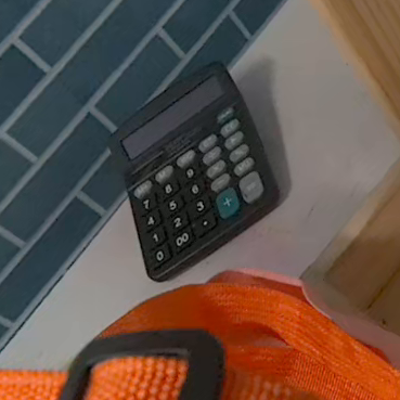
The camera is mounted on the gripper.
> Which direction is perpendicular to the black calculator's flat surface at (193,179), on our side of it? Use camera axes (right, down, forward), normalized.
(-0.57, -0.41, -0.71)
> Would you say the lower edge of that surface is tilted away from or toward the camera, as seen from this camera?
Toward.
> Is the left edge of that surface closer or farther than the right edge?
Farther.
